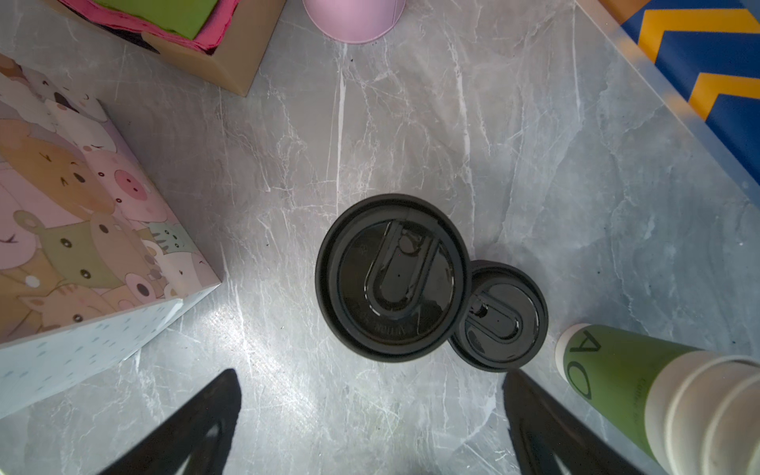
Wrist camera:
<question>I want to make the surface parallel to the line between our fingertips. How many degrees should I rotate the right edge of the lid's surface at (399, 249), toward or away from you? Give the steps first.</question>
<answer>Normal (right, down, forward): x=0.03, y=0.02, z=-1.00
Line between the fingertips: x=1.00, y=0.00, z=0.04
Result: Turn it 1 deg away from me</answer>
